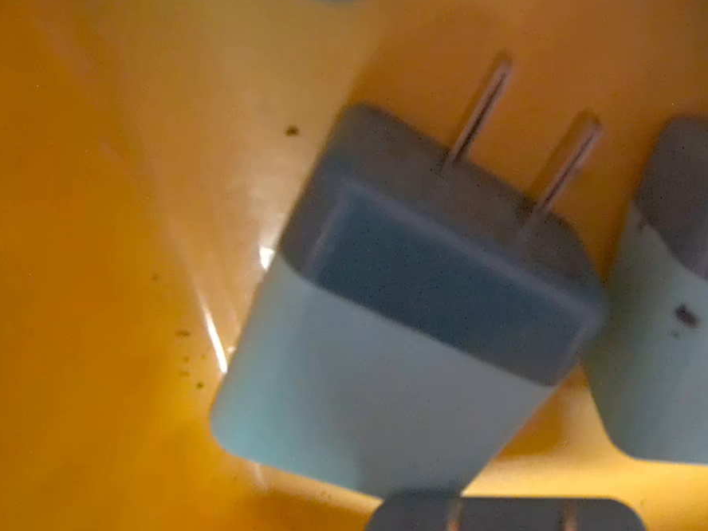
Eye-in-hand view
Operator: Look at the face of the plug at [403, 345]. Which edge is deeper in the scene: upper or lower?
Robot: lower
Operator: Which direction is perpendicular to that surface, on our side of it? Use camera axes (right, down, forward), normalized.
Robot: x=-0.14, y=0.49, z=-0.86
